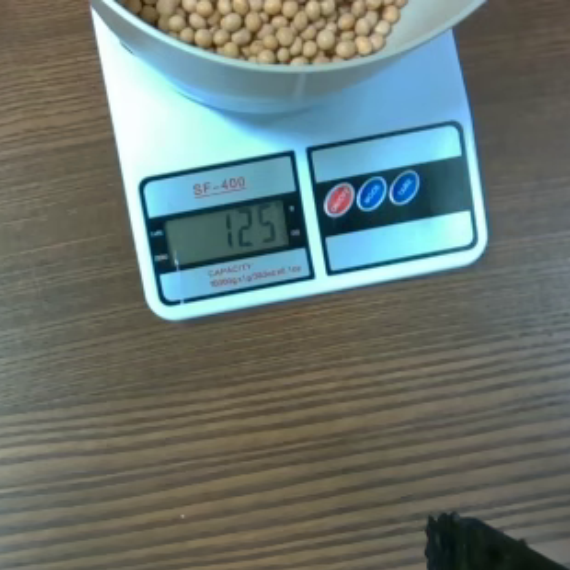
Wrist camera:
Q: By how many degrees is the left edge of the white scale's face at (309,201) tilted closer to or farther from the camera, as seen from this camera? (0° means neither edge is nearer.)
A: closer to the camera by 13°
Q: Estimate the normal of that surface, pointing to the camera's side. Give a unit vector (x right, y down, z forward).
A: [0.19, -0.02, -0.98]
